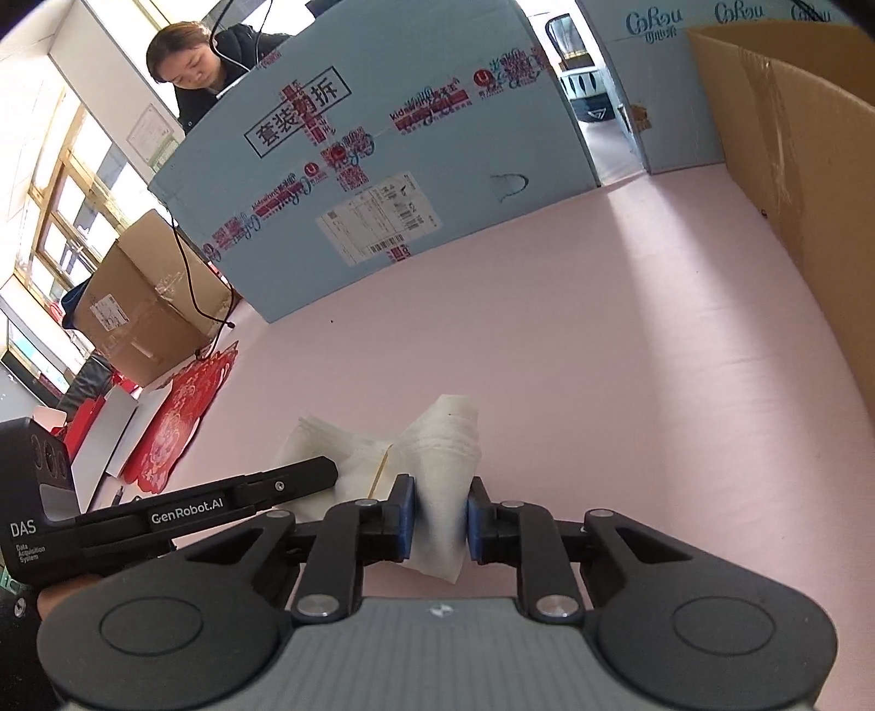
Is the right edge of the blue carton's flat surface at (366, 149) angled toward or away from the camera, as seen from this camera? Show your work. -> Normal (right, down, forward): x=-0.16, y=0.70, z=-0.70
Result: toward the camera
